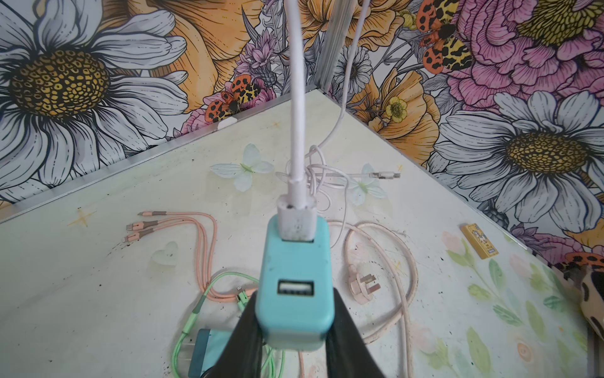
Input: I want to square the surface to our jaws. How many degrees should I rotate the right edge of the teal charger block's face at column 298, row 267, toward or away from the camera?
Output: 0°
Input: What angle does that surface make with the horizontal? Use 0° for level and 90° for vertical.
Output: 10°
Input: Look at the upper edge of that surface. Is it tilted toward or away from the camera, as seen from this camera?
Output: away from the camera
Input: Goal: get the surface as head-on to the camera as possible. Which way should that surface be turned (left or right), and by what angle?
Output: turn it 2° left
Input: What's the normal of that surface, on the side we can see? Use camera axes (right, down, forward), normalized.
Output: [0.04, -0.61, -0.79]
